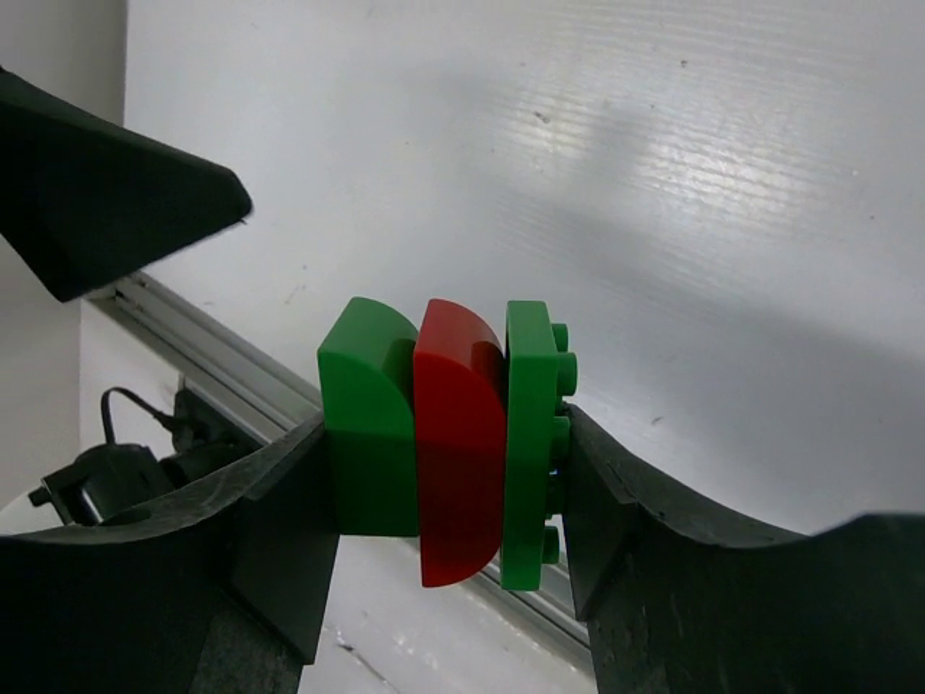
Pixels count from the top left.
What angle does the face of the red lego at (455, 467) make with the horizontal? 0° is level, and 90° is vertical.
33°.
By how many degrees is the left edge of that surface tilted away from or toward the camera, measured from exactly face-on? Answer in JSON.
{"direction": "away", "degrees": 5}
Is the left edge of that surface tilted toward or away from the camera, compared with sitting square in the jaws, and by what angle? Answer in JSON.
{"direction": "away", "degrees": 2}
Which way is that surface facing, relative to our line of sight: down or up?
Down.
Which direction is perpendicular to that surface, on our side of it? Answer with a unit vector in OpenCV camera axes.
x=-0.06, y=0.41, z=-0.91
